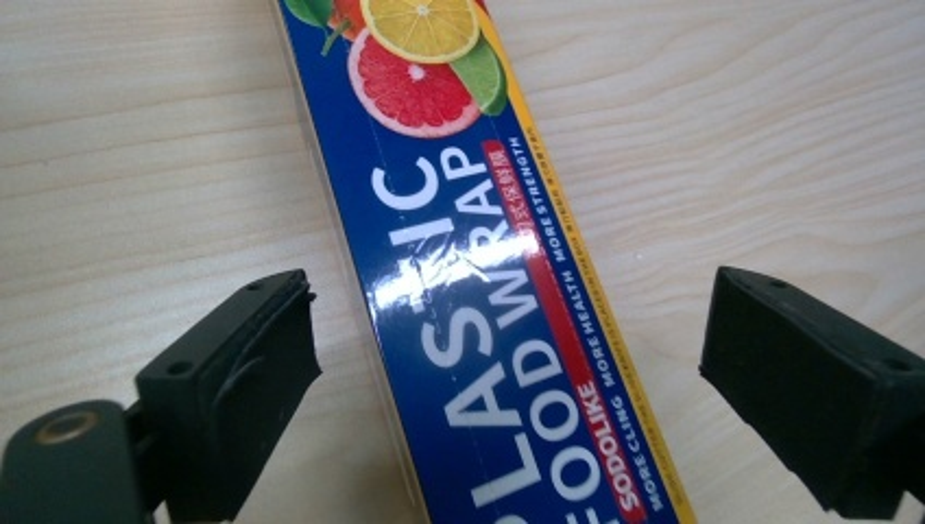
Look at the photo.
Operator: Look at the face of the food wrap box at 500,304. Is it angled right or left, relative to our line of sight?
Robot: Right
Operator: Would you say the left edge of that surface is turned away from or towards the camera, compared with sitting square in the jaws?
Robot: Towards
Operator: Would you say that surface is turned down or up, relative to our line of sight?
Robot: Up
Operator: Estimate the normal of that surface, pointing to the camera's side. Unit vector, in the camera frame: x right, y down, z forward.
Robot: [0.20, -0.28, -0.94]
